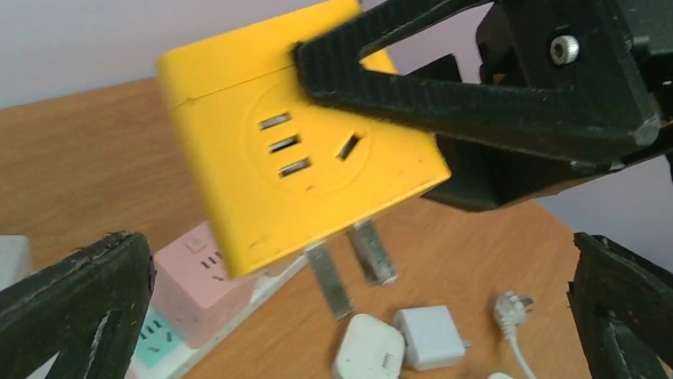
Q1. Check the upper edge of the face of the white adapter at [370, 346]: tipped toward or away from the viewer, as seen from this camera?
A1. Away.

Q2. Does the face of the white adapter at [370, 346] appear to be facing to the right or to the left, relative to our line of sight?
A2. Right.

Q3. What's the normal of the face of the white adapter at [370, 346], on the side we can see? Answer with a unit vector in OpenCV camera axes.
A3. (0.29, -0.67, -0.69)

